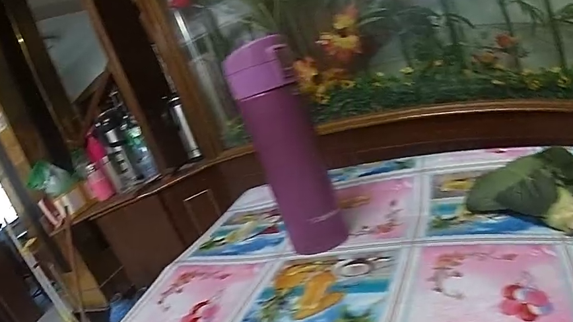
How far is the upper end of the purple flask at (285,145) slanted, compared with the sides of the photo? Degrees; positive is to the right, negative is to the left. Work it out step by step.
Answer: Ends: upper (247,42); lower (322,251)
Result: -20
